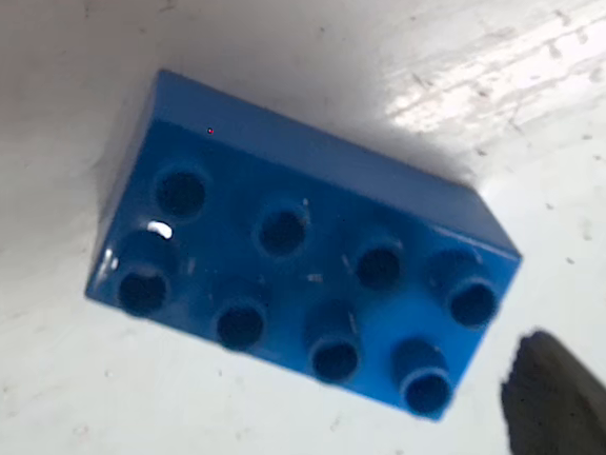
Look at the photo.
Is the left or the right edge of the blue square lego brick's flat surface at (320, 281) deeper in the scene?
right

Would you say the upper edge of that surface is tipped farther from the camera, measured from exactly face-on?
no

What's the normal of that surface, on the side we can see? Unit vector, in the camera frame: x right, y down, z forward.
(0.14, 0.52, -0.84)

